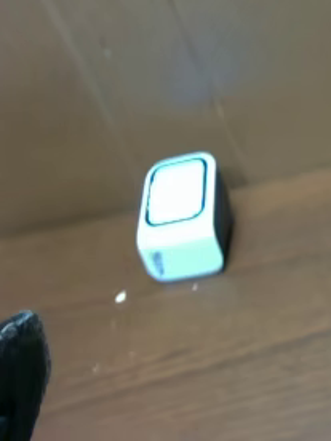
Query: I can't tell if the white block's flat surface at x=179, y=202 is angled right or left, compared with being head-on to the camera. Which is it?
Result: left
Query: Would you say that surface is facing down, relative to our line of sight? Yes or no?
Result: no
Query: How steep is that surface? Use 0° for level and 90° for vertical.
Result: 18°
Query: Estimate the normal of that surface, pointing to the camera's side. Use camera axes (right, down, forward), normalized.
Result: [-0.46, -0.51, -0.73]
